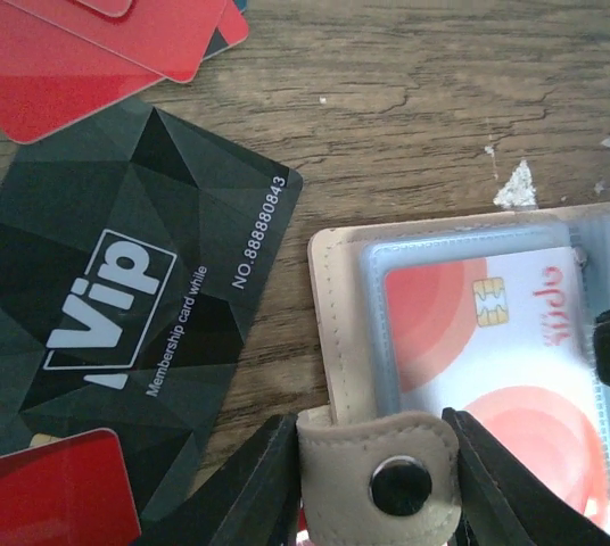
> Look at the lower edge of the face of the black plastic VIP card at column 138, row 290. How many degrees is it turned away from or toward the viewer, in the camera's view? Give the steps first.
Normal (right, down, forward): [0.21, -0.03, -0.98]
Result: 0°
